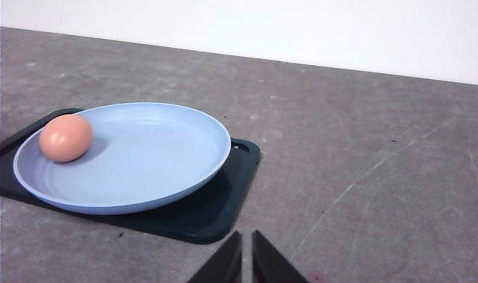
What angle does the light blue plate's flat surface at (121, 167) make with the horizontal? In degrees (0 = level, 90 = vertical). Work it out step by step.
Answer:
Normal (right, down, forward): [0.05, -0.85, -0.53]
Up: [0.06, -0.86, -0.50]
Result: 2 degrees
